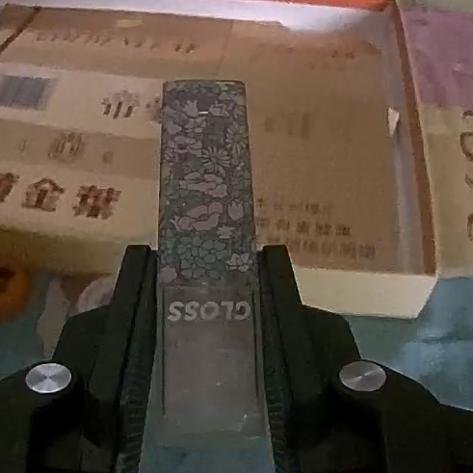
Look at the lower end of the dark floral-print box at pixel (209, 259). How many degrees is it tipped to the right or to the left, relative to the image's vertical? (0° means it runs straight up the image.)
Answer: 1° to the right
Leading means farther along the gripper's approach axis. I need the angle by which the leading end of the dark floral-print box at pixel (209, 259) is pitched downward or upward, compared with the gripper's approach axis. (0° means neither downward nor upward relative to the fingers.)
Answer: 39° upward
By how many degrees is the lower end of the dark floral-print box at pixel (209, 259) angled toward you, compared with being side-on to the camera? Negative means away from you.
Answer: 23
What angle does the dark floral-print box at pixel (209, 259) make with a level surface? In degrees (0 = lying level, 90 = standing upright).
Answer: 14°
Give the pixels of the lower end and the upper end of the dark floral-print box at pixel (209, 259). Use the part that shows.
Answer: (211, 437) and (206, 79)
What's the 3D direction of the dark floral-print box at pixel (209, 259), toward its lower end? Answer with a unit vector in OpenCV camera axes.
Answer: (0.03, 0.92, -0.40)
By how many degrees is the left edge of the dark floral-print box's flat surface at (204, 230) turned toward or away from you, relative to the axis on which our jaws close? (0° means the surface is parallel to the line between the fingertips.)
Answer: 2° away from me
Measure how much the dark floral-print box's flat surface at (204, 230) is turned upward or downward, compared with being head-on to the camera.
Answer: 25° upward
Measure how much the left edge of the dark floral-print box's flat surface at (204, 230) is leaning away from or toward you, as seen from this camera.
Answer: 3° away from me
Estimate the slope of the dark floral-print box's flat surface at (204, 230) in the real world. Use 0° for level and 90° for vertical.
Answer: 14°
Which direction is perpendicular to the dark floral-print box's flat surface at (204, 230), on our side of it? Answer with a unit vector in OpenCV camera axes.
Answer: (0.01, -0.41, -0.91)
